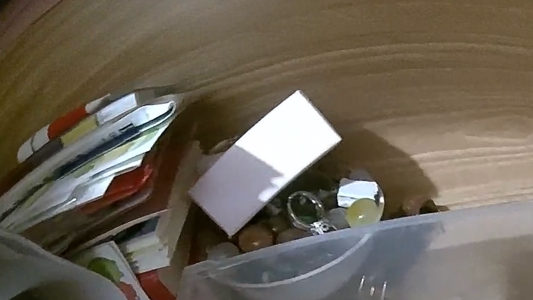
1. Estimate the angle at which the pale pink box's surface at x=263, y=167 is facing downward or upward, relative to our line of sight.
10° down.
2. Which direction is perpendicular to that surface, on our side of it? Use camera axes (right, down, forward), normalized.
x=-0.11, y=0.12, z=-0.99
